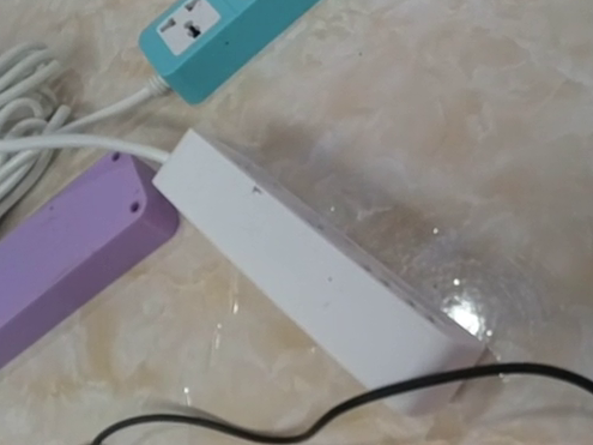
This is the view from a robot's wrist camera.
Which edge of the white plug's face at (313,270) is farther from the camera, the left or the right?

Left

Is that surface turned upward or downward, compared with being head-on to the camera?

Up

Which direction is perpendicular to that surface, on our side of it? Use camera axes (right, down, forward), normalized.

(-0.47, -0.27, -0.84)

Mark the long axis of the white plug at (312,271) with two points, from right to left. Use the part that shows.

(458,386) and (170,153)

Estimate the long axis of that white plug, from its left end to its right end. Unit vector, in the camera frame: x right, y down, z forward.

(0.67, 0.52, -0.53)

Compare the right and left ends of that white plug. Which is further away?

Left

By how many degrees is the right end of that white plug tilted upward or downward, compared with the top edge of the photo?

Down by 39 deg

